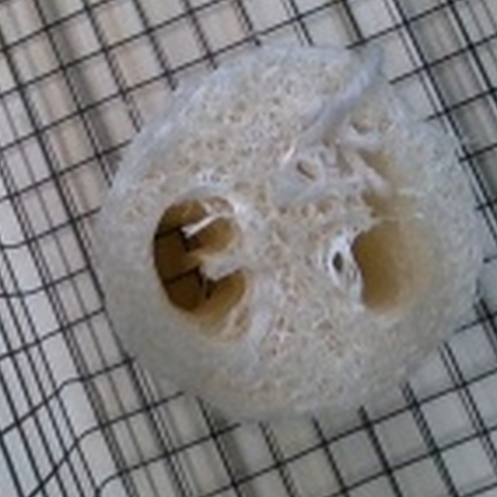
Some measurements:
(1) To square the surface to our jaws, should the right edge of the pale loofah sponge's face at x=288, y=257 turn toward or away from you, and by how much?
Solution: Turn it 2 degrees away from me
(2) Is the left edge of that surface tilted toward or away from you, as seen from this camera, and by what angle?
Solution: 8 degrees toward
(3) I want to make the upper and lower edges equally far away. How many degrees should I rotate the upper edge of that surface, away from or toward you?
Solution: Turn it 13 degrees away from me
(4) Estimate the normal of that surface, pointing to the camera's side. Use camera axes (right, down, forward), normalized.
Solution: (0.09, 0.21, -0.97)
